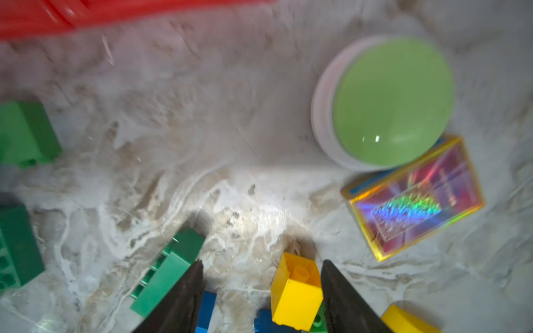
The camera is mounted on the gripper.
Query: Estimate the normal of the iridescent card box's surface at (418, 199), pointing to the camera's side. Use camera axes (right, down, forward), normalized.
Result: (0.02, 0.23, -0.97)
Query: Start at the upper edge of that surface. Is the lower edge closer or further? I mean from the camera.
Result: further
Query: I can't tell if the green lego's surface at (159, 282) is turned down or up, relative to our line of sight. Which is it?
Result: down
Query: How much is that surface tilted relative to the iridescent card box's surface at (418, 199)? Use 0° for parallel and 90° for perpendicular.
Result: 1°
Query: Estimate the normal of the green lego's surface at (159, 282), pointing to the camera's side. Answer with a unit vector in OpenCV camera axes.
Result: (0.01, 0.22, -0.98)
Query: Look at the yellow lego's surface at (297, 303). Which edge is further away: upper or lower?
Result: the lower edge
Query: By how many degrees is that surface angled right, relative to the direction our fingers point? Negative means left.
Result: -1
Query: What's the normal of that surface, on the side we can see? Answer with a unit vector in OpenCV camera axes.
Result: (0.01, 0.22, -0.98)
